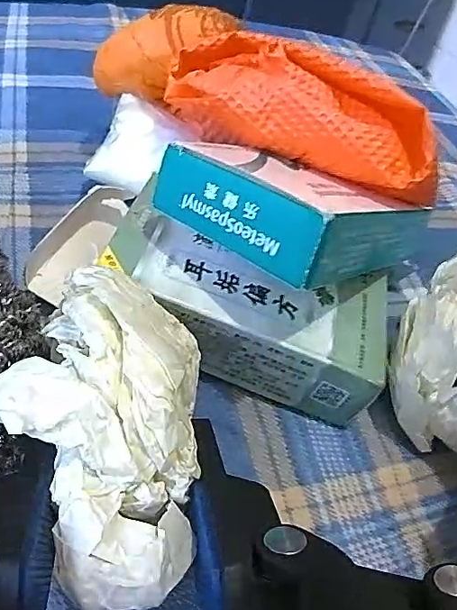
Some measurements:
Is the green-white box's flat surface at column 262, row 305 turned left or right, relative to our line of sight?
Right
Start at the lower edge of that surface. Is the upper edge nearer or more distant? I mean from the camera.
More distant
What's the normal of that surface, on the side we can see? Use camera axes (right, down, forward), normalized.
[0.31, -0.57, -0.76]
